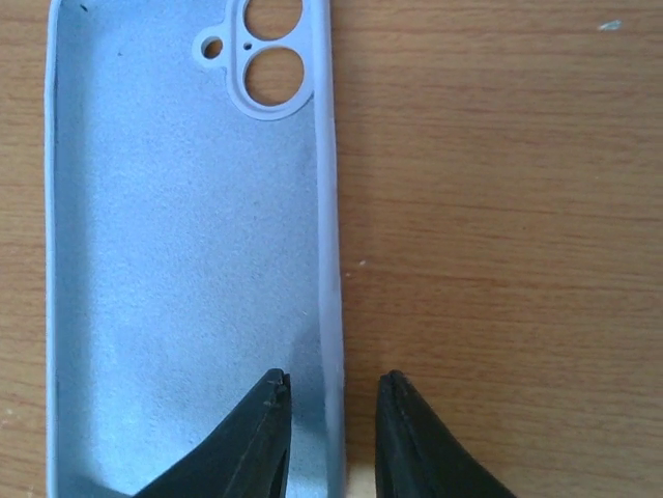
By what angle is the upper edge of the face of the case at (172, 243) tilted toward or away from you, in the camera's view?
away by 2°

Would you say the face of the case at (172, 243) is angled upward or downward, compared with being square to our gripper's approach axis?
up

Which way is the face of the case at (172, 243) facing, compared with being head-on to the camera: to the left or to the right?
left

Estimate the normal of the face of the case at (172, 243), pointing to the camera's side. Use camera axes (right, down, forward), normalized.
[-0.19, -0.02, -0.98]

